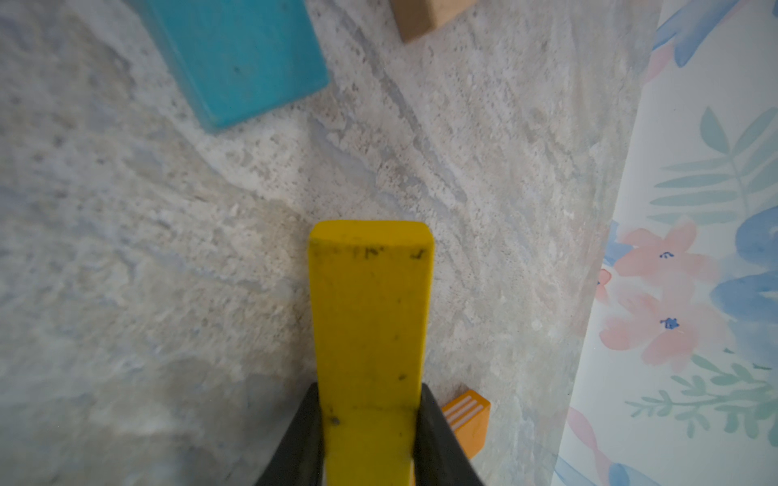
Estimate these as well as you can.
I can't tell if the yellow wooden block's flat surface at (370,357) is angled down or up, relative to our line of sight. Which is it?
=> down
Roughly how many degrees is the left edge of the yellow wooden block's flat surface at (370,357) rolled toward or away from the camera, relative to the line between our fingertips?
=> toward by 2 deg
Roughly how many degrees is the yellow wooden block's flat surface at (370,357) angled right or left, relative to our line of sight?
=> right by 1 deg
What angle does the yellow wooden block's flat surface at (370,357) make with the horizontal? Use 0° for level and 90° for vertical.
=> 36 deg
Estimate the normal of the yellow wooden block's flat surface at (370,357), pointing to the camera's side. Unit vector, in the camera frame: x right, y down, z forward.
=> (0.08, 0.34, -0.94)
